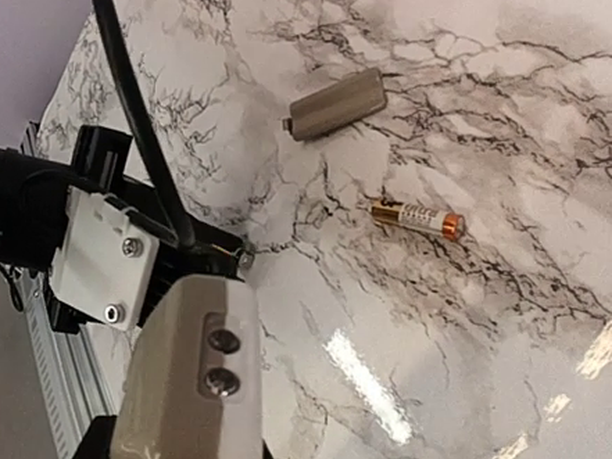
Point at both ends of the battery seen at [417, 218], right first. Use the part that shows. [465, 227] and [370, 209]
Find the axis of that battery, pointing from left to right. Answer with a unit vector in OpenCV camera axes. [0.70, 0.18, -0.69]
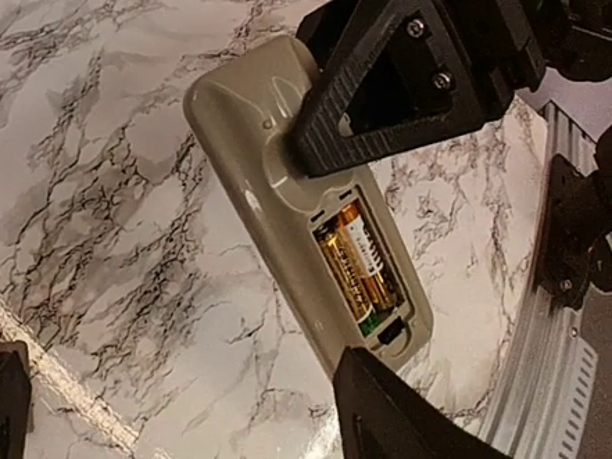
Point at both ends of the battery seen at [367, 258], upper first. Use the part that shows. [343, 207] and [389, 310]
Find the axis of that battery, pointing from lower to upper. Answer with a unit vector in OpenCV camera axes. [-0.43, -0.83, -0.35]
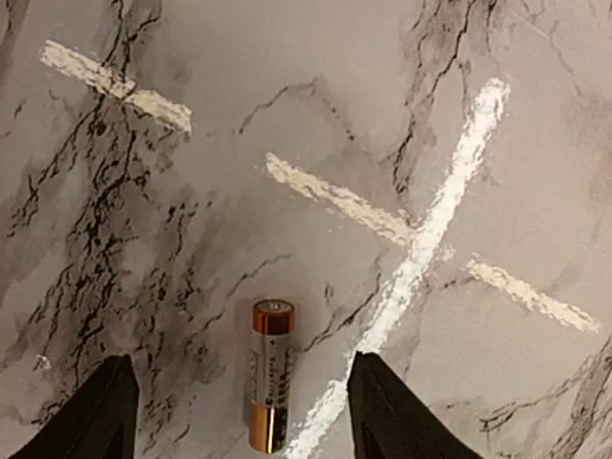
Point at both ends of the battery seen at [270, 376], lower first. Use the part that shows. [267, 452] and [272, 300]
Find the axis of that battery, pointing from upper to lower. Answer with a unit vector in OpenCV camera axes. [-0.02, 0.96, 0.27]
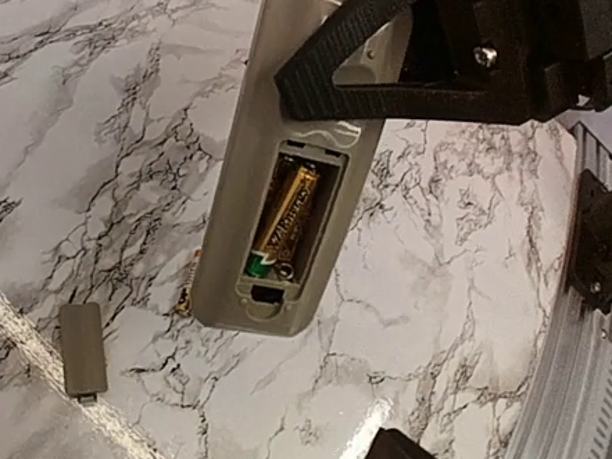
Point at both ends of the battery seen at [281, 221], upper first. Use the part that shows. [309, 165] and [252, 276]
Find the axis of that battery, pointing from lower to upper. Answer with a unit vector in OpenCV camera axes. [0.46, -0.84, -0.29]
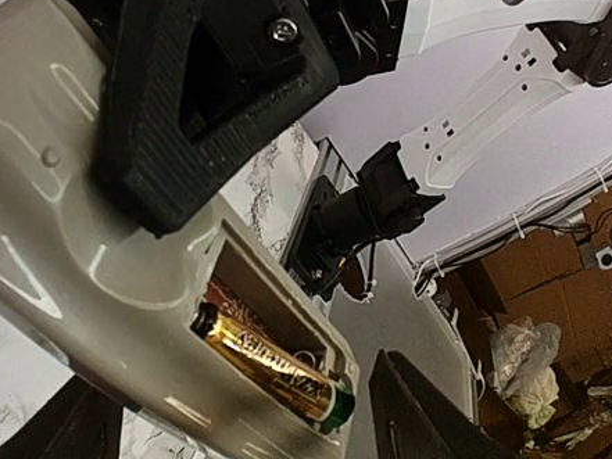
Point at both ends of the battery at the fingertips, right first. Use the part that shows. [349, 419] and [195, 312]
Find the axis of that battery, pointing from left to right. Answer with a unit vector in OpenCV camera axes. [0.66, 0.62, 0.43]
